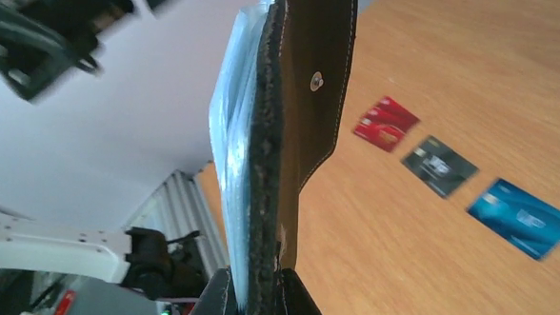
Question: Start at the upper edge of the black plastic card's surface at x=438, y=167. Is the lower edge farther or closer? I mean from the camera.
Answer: Closer

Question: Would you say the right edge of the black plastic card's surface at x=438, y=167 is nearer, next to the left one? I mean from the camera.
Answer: Yes

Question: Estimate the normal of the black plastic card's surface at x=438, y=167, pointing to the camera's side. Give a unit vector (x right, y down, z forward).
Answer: x=-0.59, y=-0.50, z=-0.64

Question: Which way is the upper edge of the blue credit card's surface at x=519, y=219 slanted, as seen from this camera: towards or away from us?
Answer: Away from us

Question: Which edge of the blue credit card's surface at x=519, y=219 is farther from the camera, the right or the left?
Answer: The left edge

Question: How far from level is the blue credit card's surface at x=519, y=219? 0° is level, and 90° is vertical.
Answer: 0 degrees

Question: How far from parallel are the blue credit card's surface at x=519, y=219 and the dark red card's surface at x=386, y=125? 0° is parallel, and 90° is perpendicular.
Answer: 0 degrees

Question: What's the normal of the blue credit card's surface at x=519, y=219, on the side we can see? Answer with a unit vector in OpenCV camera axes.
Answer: x=-0.58, y=-0.49, z=-0.64

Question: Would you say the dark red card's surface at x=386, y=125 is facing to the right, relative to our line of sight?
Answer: No

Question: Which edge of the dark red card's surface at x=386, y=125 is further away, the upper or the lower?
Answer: The upper edge

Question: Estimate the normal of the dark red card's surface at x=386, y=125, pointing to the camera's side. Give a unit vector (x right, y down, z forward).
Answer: x=-0.58, y=-0.50, z=-0.64

